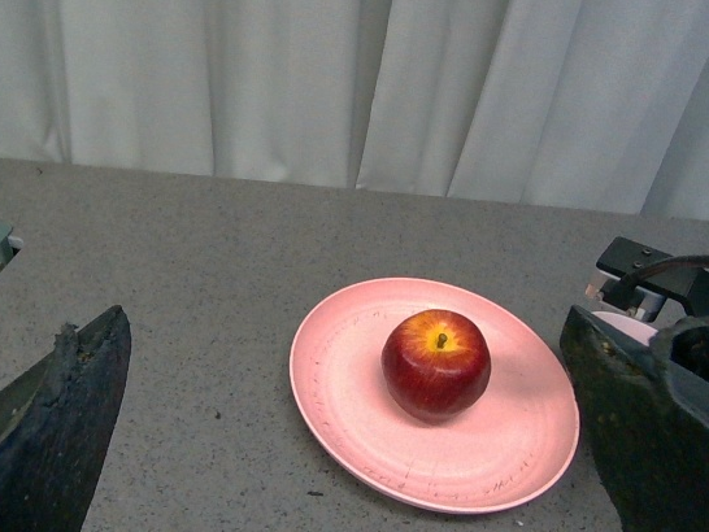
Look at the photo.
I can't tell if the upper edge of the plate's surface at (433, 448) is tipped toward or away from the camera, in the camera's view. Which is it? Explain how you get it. Normal (right, down, forward): [0.11, -0.78, -0.62]
Result: away
